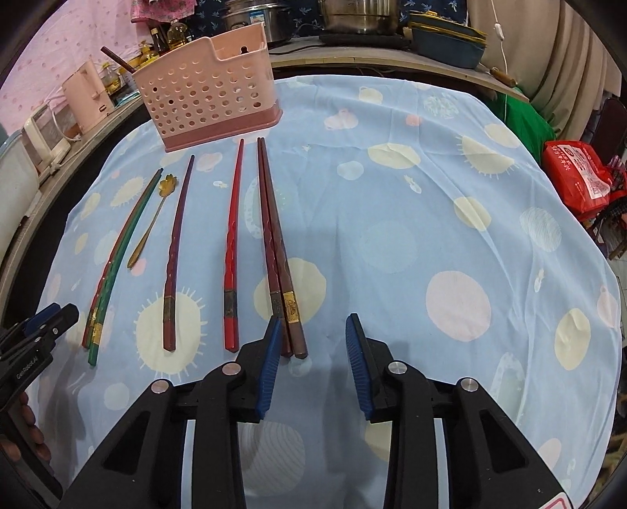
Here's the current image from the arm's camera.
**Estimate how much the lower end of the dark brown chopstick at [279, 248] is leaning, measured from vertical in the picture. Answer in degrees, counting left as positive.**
-10

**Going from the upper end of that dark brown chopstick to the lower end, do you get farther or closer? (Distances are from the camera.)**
closer

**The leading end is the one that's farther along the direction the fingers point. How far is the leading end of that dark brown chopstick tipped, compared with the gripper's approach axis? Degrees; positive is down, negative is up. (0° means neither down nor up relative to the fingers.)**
-42

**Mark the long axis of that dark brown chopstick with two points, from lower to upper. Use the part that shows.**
[302, 358] and [261, 138]

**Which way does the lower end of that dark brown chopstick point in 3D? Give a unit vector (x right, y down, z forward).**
x=0.23, y=0.80, z=-0.56

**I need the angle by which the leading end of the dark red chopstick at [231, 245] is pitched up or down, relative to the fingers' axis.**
up by 42 degrees

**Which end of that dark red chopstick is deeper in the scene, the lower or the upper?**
upper

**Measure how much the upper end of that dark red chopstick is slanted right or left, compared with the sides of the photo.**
right by 3 degrees

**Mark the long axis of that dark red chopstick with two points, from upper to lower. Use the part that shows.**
[242, 139] and [231, 352]

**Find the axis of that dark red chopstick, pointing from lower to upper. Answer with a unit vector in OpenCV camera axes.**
x=-0.16, y=-0.81, z=0.57

